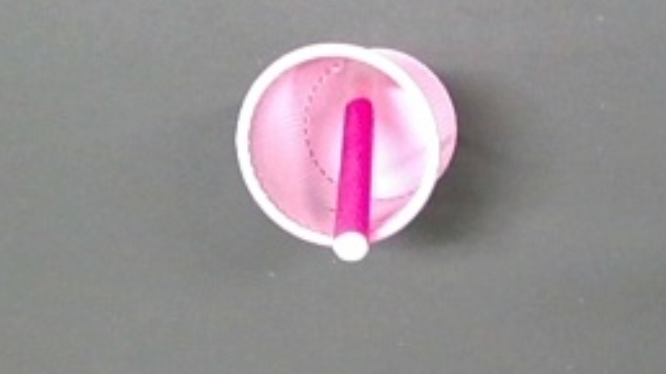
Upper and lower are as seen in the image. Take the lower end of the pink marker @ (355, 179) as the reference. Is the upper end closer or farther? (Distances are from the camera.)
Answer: farther
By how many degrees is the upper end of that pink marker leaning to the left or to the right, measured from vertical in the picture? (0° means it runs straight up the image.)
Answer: 4 degrees right
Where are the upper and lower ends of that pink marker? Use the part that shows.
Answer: (360, 98) and (349, 259)
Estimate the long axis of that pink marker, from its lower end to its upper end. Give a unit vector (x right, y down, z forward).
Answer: x=0.07, y=-0.70, z=0.71
